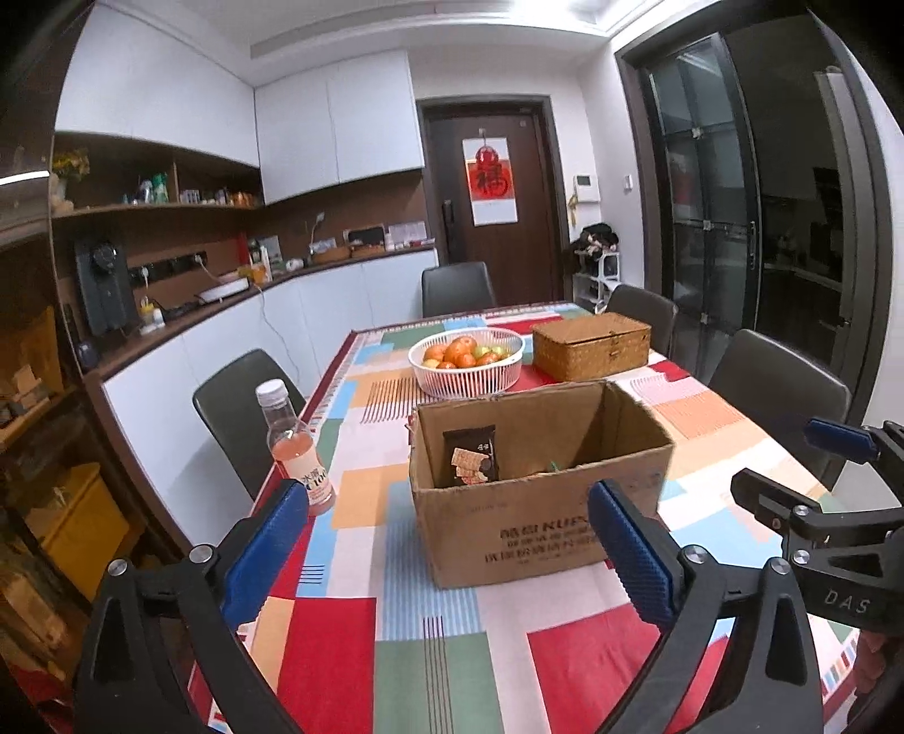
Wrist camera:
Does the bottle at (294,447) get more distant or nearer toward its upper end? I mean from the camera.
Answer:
nearer
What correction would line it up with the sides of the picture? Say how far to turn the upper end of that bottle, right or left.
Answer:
turn it right by 28 deg
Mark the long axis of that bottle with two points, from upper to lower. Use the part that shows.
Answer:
(262,383) and (330,509)
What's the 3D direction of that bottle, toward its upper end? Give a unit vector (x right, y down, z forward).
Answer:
[-0.28, -0.90, -0.33]
